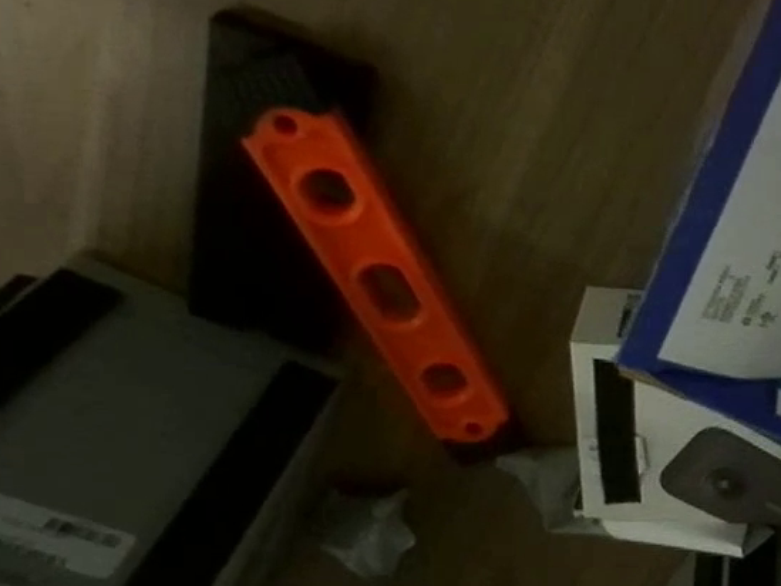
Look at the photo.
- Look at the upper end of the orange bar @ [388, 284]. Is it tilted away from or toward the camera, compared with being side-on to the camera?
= Toward.
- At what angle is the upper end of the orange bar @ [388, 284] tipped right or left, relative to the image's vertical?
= 31° left.
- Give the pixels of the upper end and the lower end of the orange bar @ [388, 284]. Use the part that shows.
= [281, 106] and [483, 442]
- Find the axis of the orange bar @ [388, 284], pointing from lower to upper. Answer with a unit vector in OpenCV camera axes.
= [-0.43, -0.81, -0.40]
